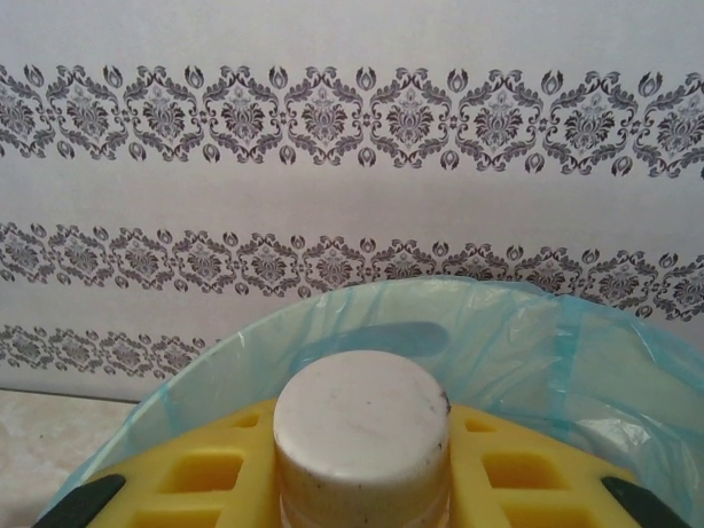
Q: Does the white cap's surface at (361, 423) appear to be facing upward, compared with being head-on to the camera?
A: Yes.
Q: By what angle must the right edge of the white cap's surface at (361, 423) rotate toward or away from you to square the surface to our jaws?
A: Turn it away from me by 1°.
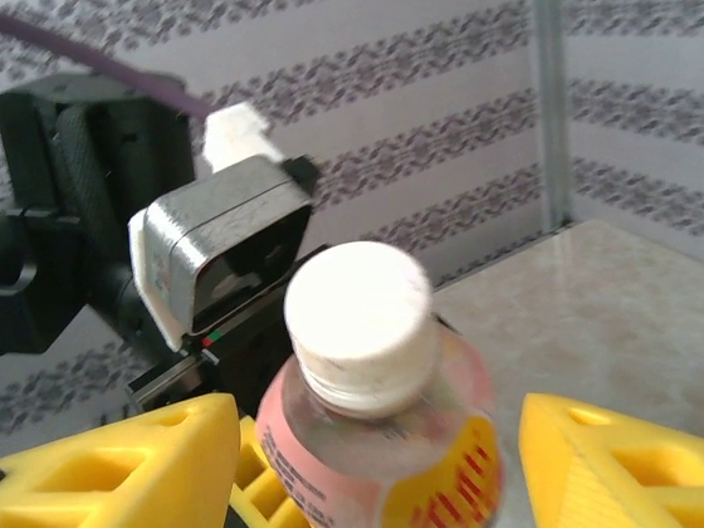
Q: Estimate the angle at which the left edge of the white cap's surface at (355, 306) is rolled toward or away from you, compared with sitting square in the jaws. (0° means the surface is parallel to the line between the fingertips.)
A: Away from me by 4°.
